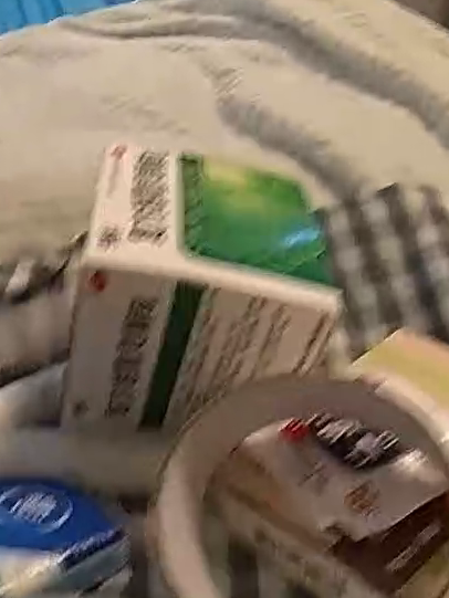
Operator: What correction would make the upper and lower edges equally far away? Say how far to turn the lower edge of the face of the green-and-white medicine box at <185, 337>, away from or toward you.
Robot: turn it 38° toward me
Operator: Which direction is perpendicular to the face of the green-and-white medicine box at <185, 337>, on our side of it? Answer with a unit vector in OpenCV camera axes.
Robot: [0.02, 0.57, -0.82]
